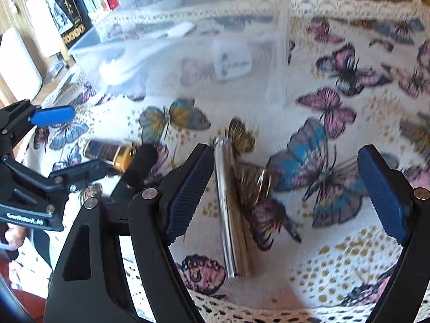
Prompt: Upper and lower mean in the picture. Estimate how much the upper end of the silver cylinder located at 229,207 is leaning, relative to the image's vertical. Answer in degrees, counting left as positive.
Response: 7

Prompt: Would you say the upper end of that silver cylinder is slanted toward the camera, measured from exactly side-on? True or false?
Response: False.

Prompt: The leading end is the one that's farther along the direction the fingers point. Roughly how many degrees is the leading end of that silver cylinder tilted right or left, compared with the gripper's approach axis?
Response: 14° left.

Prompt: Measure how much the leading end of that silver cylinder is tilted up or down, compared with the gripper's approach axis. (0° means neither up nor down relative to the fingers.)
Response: 31° up.

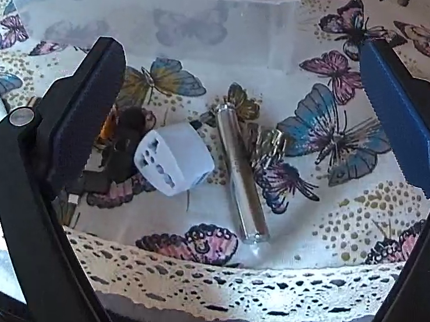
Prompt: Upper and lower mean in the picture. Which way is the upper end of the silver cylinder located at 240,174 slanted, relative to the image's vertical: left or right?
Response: Left.

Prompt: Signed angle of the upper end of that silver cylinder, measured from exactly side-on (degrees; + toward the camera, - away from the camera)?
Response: -27

